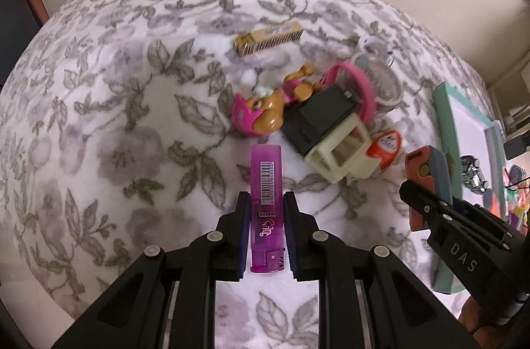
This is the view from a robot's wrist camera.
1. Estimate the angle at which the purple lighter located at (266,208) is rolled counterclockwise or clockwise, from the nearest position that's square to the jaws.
3 deg CCW
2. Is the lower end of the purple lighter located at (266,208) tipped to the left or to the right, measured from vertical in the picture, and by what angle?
3 deg right
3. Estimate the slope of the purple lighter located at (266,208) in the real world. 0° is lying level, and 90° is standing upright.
2 deg
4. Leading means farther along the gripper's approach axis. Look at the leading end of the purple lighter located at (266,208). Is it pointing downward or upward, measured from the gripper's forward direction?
up
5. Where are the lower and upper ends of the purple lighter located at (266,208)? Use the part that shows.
(269,272) and (263,144)
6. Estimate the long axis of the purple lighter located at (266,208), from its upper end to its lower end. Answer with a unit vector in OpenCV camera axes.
[0.04, 0.99, -0.16]
